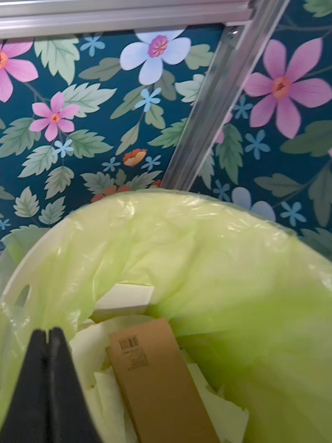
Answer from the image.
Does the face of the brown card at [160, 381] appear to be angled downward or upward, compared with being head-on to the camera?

Upward.

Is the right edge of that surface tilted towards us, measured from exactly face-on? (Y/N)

N

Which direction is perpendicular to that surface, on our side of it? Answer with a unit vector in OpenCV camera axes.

(0.25, -0.56, -0.79)

